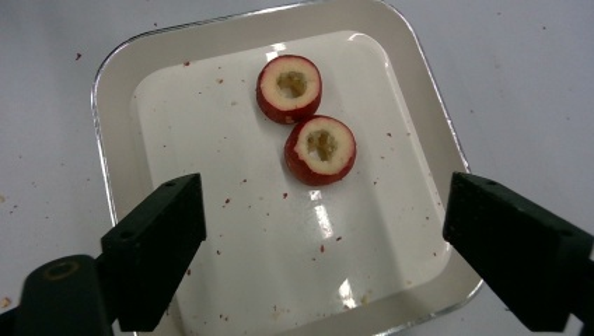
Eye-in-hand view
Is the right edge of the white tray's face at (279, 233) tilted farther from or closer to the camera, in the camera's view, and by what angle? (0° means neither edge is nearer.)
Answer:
2 degrees farther from the camera
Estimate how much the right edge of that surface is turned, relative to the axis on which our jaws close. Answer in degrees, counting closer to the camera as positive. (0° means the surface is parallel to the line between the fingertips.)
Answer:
-5
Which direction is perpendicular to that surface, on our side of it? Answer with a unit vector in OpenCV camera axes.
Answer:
[0.09, -0.19, -0.98]
